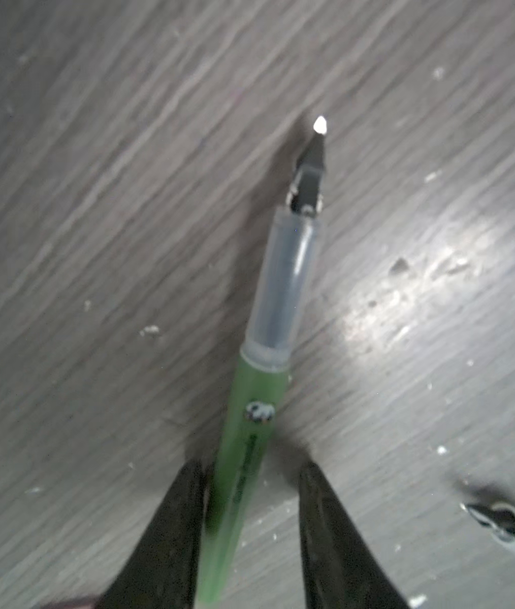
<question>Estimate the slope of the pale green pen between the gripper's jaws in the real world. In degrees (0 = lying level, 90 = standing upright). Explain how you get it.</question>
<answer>Ends: upper (328, 117); lower (201, 601)
Axis, lower to upper (right, down, forward): (0.24, -0.91, -0.34)
Up: (0.03, 0.39, -0.92)
Result: 2 degrees</answer>
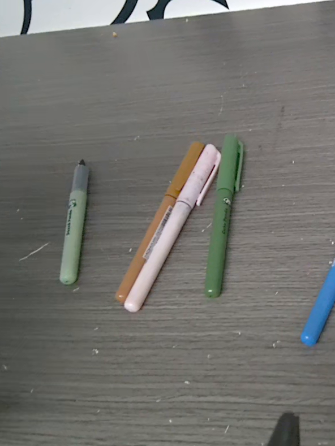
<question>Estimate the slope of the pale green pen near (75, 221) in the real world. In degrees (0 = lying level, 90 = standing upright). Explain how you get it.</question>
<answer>Ends: upper (82, 160); lower (68, 284)
Axis, lower to upper (right, down, forward): (-0.05, -0.76, 0.65)
Up: (-0.44, -0.59, -0.68)
Result: 2 degrees</answer>
